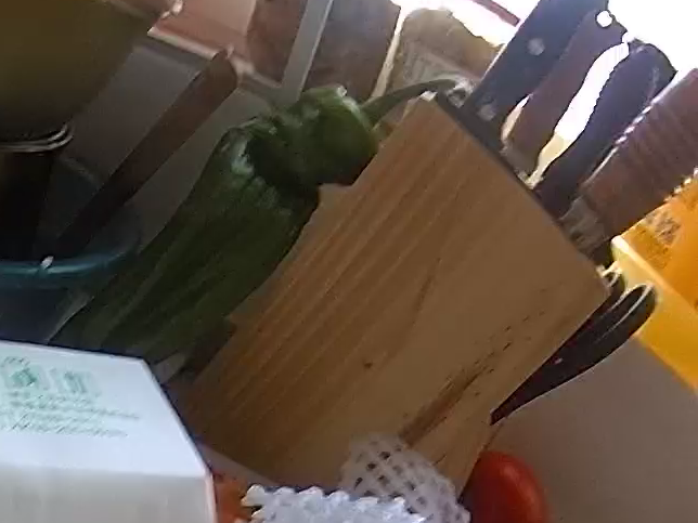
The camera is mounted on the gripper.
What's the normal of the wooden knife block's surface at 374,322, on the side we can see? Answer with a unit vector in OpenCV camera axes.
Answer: (-0.19, 0.20, -0.96)
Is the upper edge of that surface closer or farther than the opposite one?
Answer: Closer.
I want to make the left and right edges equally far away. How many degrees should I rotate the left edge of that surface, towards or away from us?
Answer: Turn it towards us by 10 deg.
